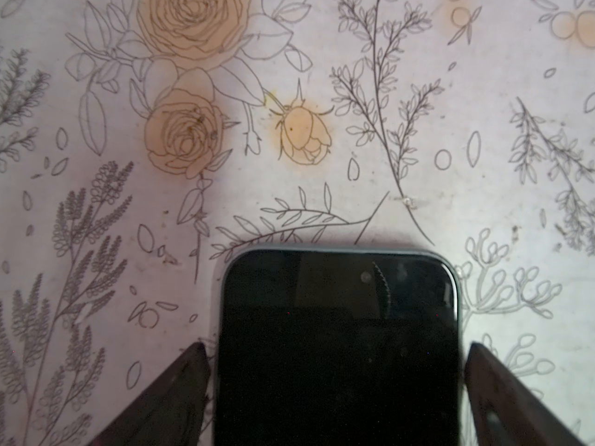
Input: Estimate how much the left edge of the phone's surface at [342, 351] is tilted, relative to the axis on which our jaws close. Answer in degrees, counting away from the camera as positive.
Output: 0
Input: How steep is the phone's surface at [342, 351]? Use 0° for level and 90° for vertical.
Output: 2 deg
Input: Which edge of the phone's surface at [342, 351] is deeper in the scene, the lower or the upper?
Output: the lower edge
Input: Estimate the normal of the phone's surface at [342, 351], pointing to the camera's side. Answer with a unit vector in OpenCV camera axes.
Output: [-0.12, 0.08, -0.99]
